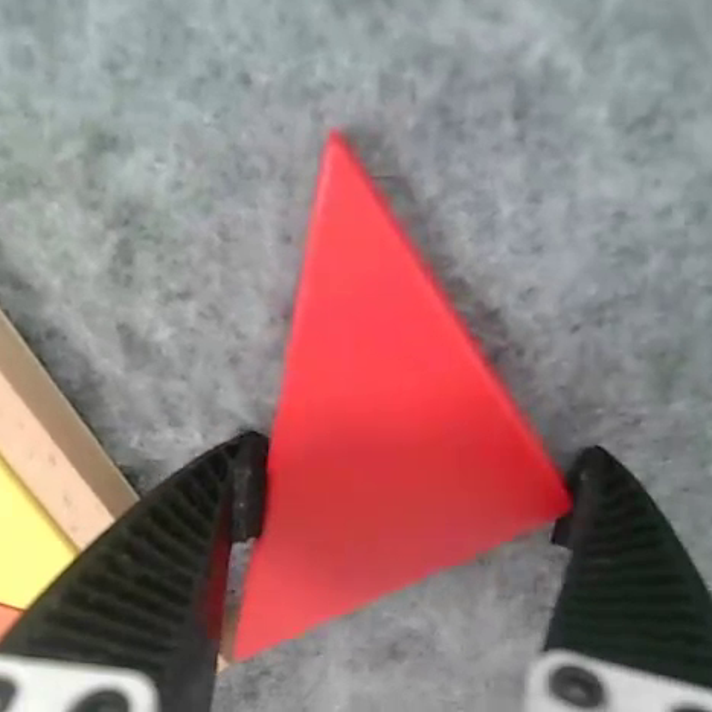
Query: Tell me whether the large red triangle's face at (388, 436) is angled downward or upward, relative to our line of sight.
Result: downward
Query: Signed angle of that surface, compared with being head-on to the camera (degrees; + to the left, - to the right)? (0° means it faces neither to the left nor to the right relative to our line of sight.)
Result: 0
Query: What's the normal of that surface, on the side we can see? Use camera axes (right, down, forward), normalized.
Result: (-0.03, 0.49, -0.87)
